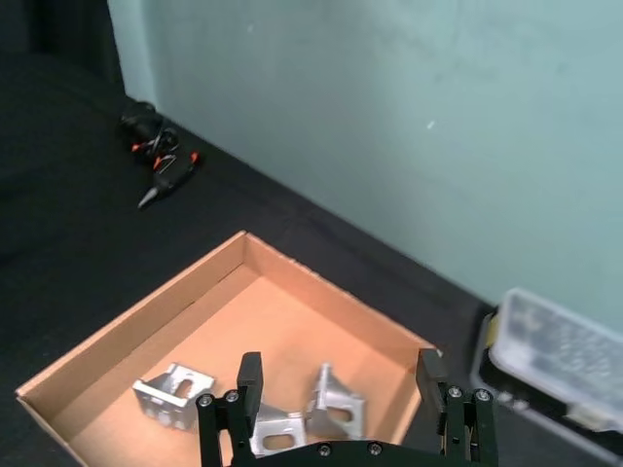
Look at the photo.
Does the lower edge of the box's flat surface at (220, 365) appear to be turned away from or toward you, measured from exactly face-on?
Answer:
toward
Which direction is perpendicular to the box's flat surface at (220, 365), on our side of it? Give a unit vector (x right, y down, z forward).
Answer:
x=0.19, y=-0.73, z=-0.66
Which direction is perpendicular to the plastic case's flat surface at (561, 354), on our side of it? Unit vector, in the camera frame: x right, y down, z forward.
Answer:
x=0.16, y=-0.72, z=-0.68
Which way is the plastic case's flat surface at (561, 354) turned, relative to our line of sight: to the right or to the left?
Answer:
right
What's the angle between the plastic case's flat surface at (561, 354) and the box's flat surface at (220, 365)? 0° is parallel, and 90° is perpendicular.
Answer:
2°
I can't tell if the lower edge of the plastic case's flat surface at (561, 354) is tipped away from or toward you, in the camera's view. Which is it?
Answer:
toward
